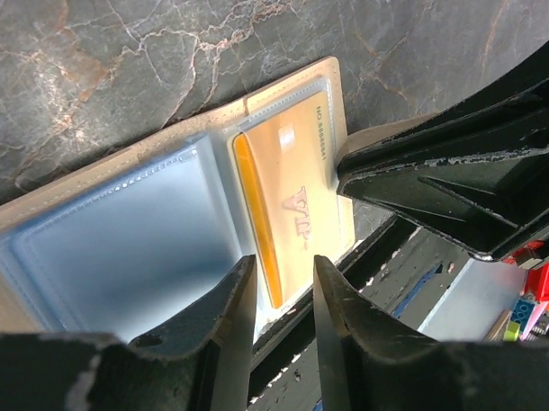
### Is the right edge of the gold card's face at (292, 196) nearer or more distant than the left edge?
more distant

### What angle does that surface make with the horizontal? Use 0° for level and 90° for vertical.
1°

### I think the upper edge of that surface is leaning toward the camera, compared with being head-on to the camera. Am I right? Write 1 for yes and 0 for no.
1

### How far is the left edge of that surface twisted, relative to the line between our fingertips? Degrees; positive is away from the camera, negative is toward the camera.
-47

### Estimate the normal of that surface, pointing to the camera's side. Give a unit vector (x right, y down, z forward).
(0.71, 0.24, -0.67)

